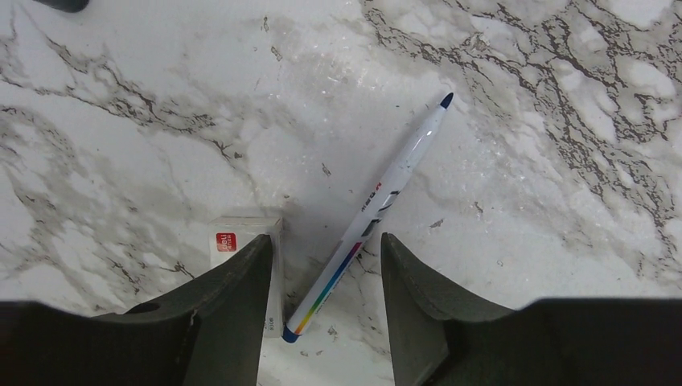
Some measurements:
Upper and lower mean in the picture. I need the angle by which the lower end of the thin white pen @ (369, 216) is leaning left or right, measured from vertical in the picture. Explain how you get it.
Ends: lower (285, 340); upper (452, 93)
Result: 34 degrees left.

